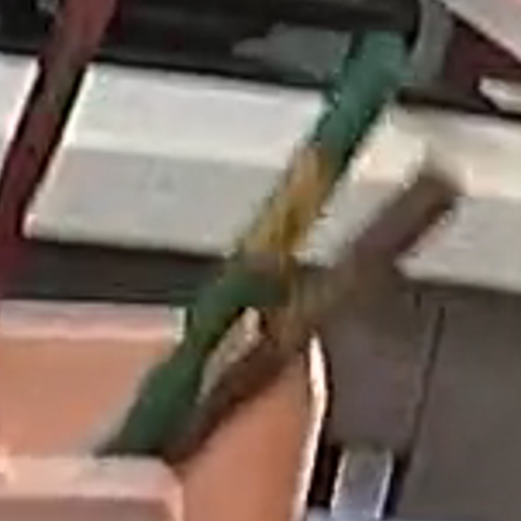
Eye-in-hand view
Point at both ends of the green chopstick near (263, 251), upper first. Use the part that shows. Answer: (403, 33) and (117, 467)
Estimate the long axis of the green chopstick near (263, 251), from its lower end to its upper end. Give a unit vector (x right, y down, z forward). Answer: x=0.56, y=-0.81, z=-0.16
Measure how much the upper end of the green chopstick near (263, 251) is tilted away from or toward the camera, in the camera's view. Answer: Toward by 9°.
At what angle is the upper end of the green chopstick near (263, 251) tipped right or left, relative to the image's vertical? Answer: Right by 33°.
